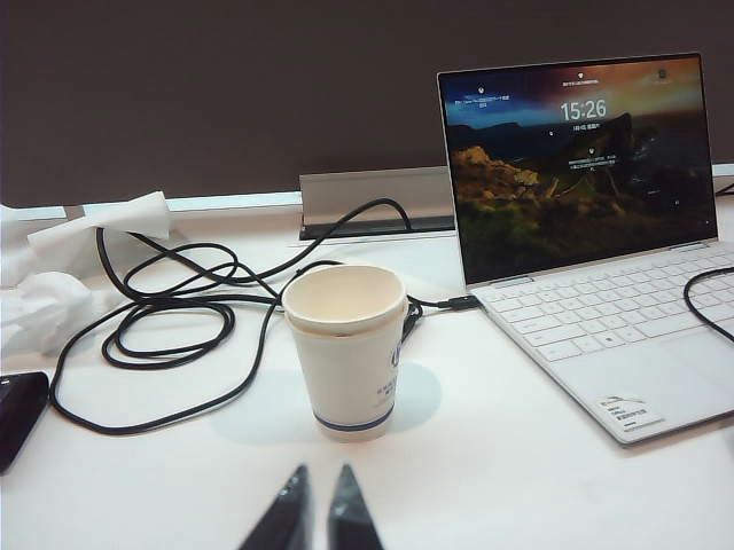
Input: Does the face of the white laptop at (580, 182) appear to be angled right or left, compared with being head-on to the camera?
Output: Right
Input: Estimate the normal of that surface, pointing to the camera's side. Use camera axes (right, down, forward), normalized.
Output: x=0.24, y=0.06, z=-0.97
